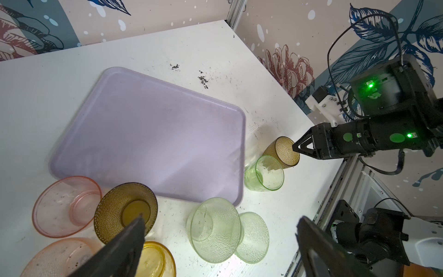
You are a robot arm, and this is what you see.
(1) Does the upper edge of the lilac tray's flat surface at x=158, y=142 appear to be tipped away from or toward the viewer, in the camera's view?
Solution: Away.
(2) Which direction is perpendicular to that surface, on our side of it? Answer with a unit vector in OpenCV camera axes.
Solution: [0.33, -0.40, -0.85]
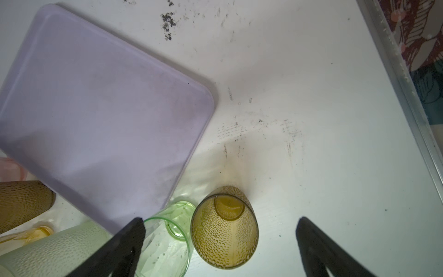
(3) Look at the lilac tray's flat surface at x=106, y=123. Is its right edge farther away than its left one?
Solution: No.
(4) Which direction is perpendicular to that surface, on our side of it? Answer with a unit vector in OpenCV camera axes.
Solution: [-0.12, -0.04, -0.99]
